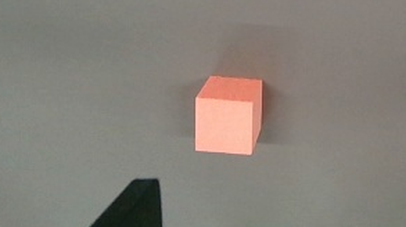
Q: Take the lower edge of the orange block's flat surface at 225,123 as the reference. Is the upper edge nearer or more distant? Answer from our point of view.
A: nearer
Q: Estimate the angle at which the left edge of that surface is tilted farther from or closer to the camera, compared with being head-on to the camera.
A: 13 deg farther
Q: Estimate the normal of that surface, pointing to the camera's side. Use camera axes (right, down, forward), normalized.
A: (-0.24, 0.43, -0.87)
